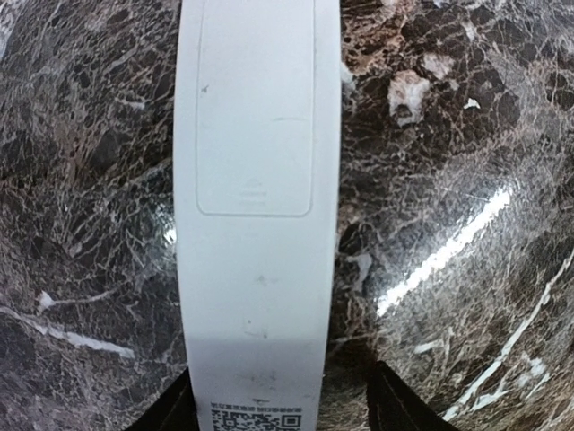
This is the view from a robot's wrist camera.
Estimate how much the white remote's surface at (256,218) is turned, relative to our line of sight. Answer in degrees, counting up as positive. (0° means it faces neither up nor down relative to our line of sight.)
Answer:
-10
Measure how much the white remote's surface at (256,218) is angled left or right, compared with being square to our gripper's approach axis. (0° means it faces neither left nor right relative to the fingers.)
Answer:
0°
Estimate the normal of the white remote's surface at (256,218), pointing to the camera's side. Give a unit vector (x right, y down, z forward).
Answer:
[0.01, 0.16, -0.99]
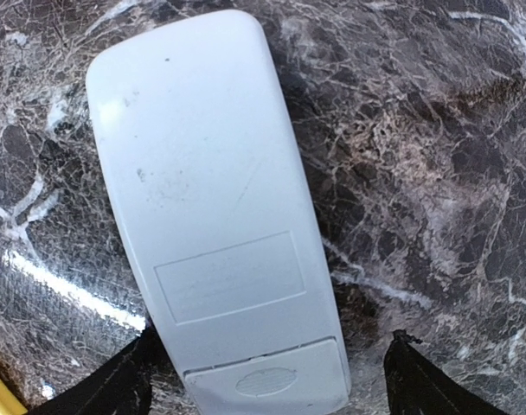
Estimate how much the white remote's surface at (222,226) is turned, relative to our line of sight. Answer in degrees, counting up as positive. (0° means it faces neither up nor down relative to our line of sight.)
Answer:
-9
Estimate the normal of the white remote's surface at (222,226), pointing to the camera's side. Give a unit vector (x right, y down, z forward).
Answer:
[0.05, 0.10, -0.99]
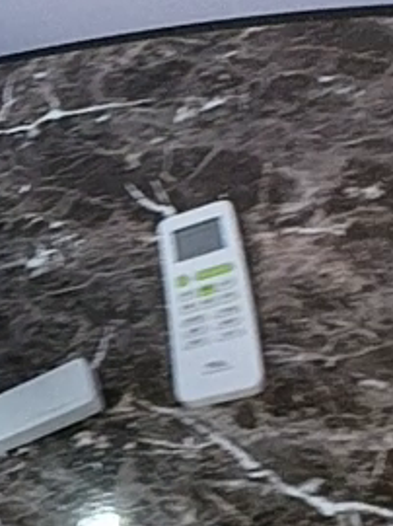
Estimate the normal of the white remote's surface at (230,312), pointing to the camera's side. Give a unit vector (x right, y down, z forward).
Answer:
[-0.37, -0.51, -0.77]
